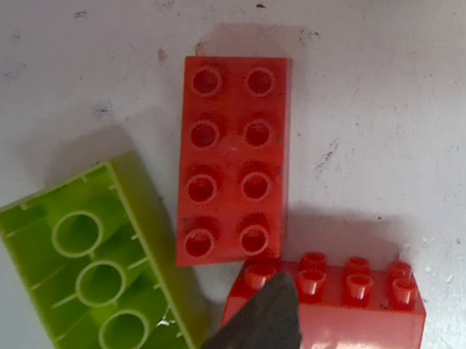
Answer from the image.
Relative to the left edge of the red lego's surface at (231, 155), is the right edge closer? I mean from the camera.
Yes
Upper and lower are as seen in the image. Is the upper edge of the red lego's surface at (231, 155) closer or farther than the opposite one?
Closer
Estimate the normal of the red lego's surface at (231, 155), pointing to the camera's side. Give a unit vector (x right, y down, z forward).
(-0.19, 0.20, -0.96)
